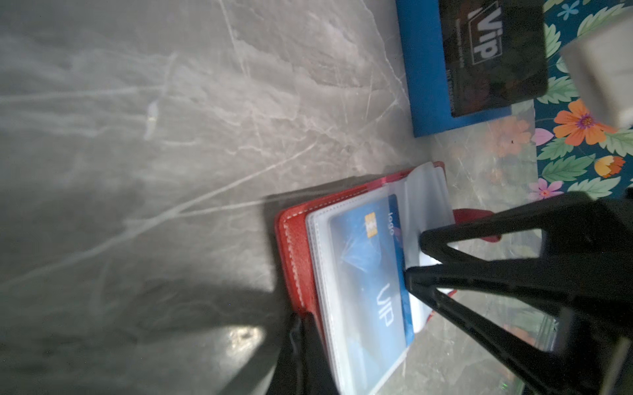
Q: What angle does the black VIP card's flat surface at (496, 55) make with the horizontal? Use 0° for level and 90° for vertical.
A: 62 degrees.
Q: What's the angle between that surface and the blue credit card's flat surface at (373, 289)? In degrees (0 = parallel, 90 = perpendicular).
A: 63 degrees.
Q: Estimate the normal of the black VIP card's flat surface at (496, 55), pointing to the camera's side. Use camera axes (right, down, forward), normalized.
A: x=-0.38, y=0.21, z=-0.90
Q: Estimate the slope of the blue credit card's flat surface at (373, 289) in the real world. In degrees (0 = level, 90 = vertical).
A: 1 degree.
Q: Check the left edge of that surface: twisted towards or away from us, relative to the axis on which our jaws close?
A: Towards.
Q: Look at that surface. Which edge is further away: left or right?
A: Right.
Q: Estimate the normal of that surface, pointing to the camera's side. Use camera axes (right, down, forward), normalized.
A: x=0.63, y=-0.02, z=-0.77
